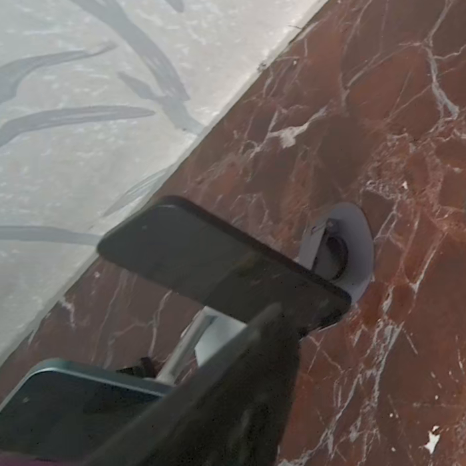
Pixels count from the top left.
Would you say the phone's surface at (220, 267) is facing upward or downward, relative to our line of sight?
Down

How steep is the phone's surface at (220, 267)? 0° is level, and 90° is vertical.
64 deg

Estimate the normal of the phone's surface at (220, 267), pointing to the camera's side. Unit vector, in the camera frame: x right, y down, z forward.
[-0.28, 0.78, -0.56]

